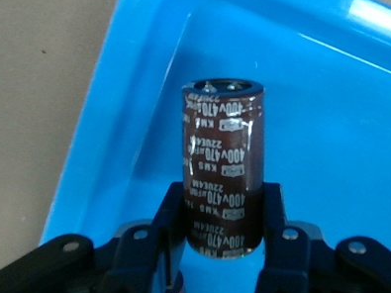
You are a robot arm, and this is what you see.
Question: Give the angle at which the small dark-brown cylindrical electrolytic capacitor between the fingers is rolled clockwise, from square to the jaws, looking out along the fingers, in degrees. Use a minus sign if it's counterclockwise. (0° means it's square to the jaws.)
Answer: 0

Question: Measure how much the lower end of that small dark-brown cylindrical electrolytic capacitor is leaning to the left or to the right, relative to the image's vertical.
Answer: to the right by 1 degree

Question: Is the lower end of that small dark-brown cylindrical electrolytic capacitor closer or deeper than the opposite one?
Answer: deeper

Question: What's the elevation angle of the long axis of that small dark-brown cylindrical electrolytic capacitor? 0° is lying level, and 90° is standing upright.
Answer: 5 degrees

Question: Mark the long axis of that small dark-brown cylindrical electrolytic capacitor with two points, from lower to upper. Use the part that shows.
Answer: (x=225, y=258) and (x=220, y=79)

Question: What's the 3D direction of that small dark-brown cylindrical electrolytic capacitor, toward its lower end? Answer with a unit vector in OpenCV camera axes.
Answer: x=0.05, y=0.94, z=0.33

